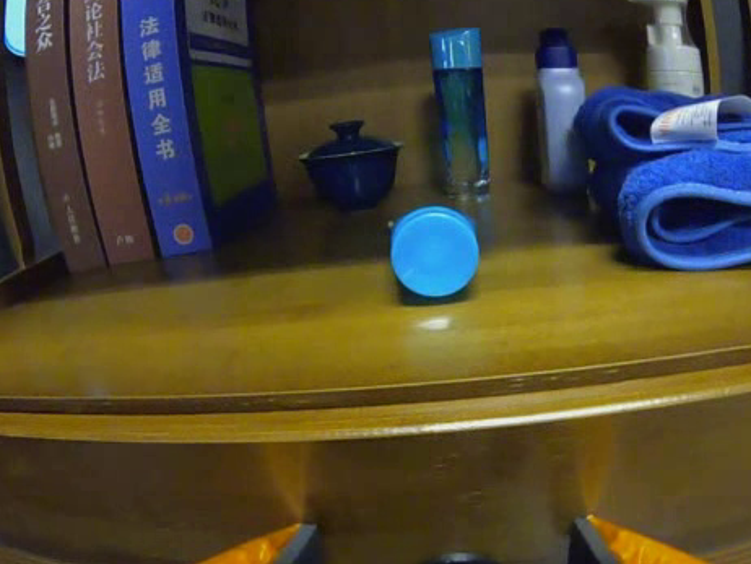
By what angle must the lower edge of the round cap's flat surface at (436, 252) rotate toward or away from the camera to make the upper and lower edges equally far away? turn it toward the camera by 6 degrees
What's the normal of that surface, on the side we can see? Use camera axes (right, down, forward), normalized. x=-0.11, y=0.17, z=-0.98
